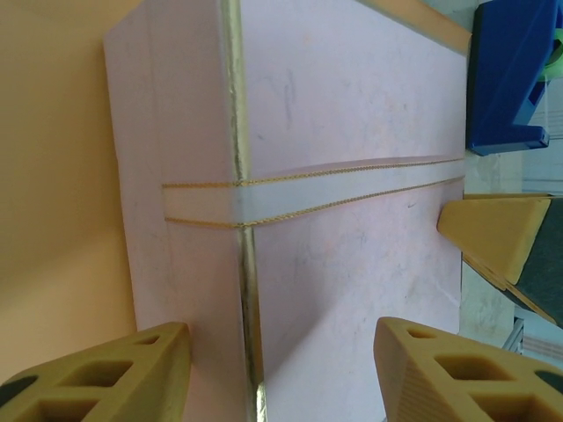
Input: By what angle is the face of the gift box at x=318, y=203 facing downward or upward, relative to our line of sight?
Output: Down by 6°.
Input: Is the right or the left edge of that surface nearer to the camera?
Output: Left.
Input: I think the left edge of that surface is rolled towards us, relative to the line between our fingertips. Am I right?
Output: Yes.
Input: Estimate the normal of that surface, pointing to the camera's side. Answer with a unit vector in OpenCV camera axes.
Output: (0.72, 0.07, -0.69)
